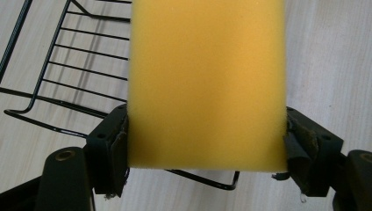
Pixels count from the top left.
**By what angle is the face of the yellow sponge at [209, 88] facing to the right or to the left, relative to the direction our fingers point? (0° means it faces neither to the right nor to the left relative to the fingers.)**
To the left by 3°.

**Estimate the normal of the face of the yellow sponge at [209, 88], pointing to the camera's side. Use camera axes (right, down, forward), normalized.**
(-0.04, -0.05, -1.00)

